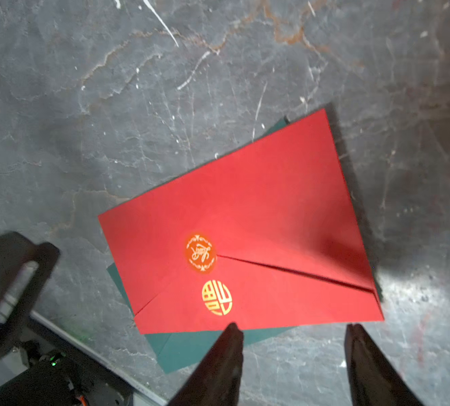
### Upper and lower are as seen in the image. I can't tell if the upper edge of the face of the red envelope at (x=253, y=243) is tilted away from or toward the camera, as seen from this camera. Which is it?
toward the camera

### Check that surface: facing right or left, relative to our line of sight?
left

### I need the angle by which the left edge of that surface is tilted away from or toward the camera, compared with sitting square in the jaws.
away from the camera by 20 deg

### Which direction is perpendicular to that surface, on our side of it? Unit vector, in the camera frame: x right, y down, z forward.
[-0.61, 0.19, -0.77]

